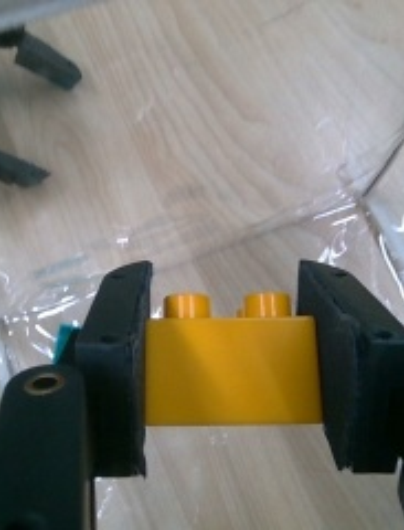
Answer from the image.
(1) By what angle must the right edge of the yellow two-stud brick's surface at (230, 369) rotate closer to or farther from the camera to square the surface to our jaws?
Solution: turn it farther from the camera by 2°
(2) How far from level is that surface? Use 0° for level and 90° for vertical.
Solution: 8°
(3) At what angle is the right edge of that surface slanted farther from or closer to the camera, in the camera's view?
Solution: farther by 3°
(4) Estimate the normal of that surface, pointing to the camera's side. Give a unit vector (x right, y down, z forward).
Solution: [0.00, -0.16, -0.99]
